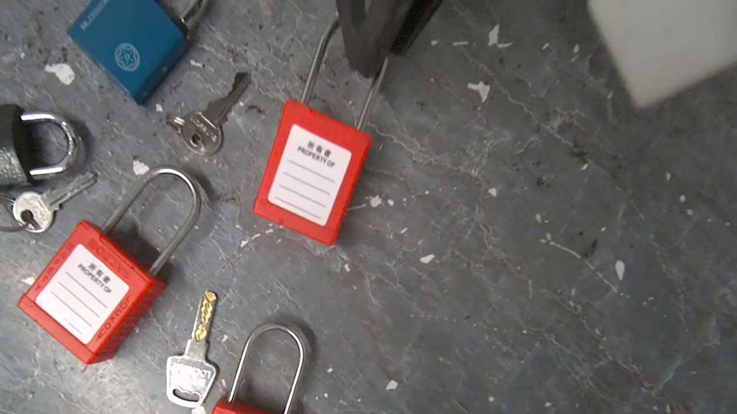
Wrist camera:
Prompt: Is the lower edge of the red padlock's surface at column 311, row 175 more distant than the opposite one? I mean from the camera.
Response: No.

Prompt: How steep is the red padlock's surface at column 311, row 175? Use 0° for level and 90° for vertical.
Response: 2 deg.

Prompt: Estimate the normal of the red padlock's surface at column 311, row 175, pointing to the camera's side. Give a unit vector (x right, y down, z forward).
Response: x=0.20, y=-0.20, z=-0.96

